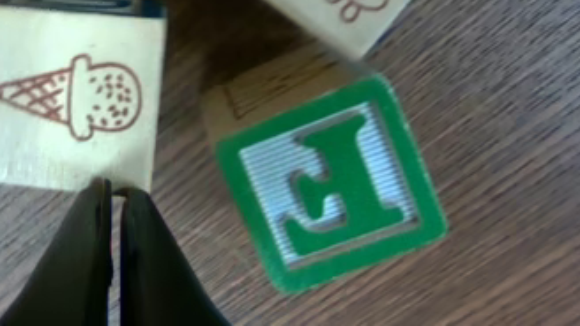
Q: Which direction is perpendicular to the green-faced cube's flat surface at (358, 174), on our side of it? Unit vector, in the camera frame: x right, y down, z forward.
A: x=0.19, y=0.38, z=-0.90
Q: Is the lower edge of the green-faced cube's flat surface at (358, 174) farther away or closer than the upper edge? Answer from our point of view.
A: farther away
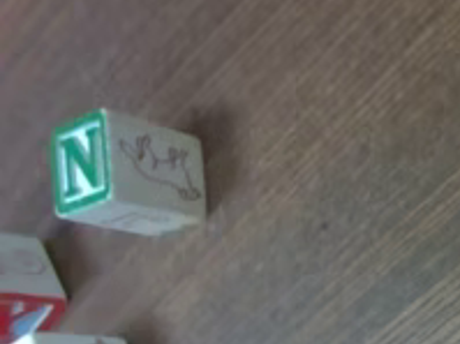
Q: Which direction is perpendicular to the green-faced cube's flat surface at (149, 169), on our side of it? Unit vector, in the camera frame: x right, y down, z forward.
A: x=0.52, y=-0.16, z=-0.84
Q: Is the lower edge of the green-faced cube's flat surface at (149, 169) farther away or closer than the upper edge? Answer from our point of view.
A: closer
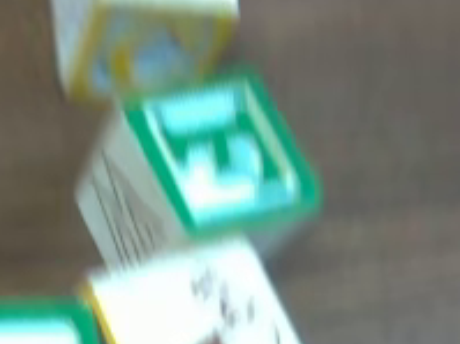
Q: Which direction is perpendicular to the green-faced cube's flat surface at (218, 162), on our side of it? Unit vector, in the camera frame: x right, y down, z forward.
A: x=0.41, y=-0.54, z=-0.74
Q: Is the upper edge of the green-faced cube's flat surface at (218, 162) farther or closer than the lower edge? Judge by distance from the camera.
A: farther
